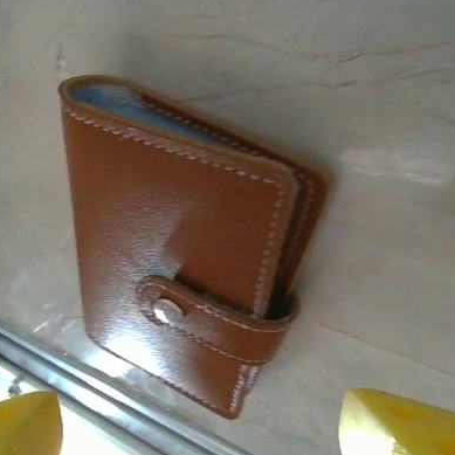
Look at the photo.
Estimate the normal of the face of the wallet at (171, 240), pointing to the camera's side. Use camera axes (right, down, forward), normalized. x=-0.42, y=0.53, z=-0.74
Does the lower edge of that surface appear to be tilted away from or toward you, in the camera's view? away
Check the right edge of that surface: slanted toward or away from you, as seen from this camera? toward
